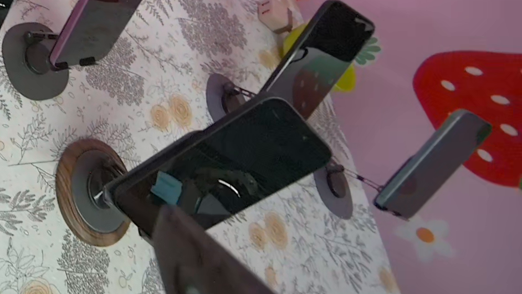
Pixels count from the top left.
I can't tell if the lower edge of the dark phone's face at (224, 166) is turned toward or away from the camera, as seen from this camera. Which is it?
away
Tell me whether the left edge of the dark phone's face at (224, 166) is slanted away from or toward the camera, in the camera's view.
toward
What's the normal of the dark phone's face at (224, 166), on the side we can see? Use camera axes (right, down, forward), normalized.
[0.37, 0.58, -0.72]
